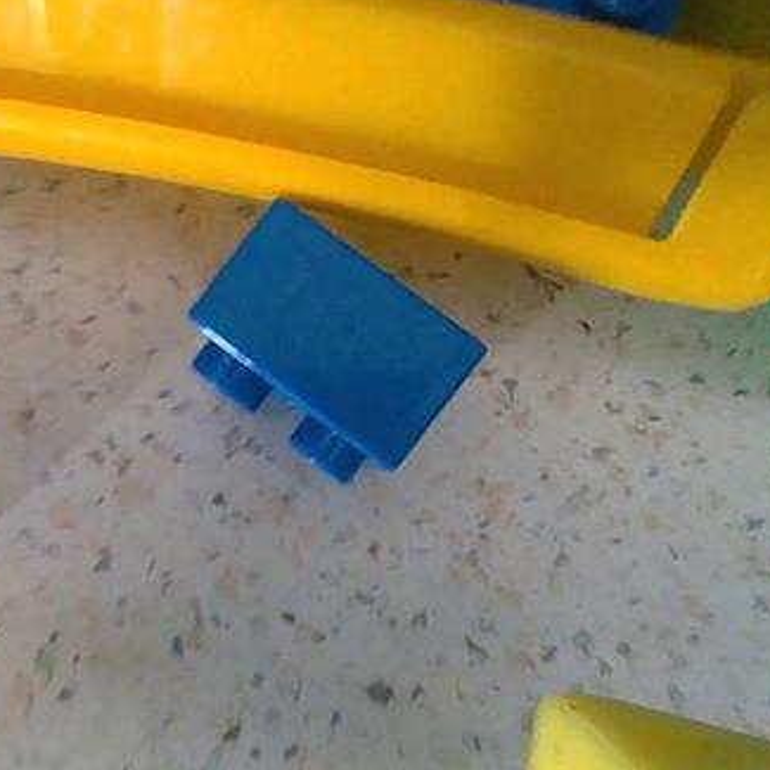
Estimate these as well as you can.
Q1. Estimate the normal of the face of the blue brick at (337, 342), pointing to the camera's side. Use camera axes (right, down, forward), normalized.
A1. x=0.09, y=-0.10, z=-0.99

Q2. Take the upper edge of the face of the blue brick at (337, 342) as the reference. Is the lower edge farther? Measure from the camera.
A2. no

